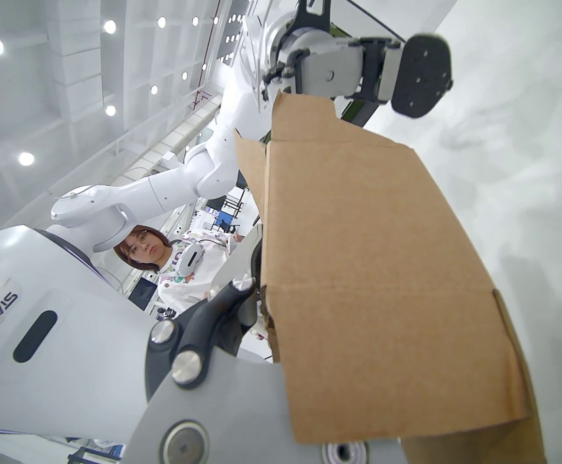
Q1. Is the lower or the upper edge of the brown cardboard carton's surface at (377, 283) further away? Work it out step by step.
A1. Normal (right, down, forward): [0.04, -0.55, -0.83]
Result: The upper edge.

